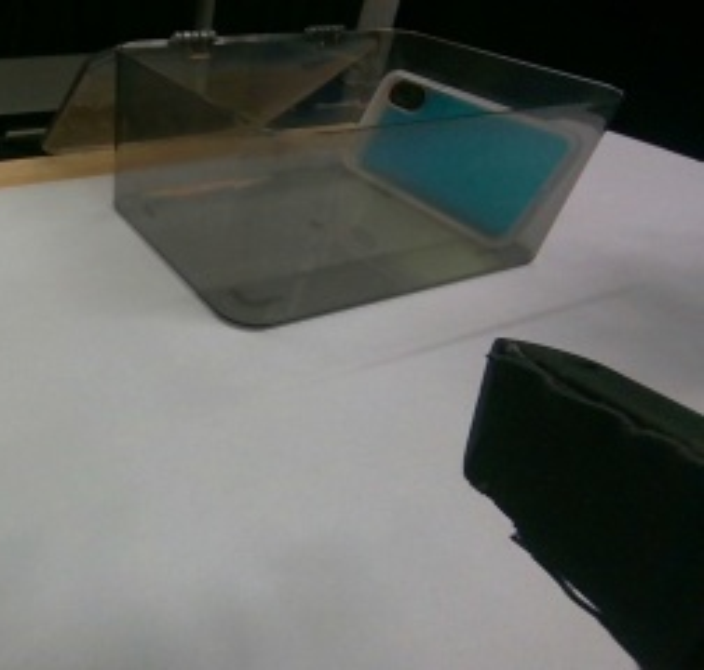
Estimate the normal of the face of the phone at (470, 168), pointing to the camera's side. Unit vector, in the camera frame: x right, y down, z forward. x=0.64, y=0.55, z=-0.53
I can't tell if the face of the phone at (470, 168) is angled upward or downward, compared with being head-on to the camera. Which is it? Downward
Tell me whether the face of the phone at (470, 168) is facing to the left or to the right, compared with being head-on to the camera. To the right
